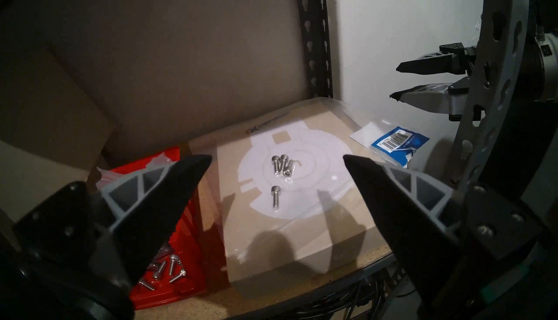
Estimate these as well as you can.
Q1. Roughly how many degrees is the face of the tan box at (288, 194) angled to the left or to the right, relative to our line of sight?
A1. To the left by 10°

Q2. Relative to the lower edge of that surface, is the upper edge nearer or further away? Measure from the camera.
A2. Further away

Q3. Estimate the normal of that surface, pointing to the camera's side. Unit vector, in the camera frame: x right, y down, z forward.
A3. x=-0.17, y=-0.71, z=-0.68

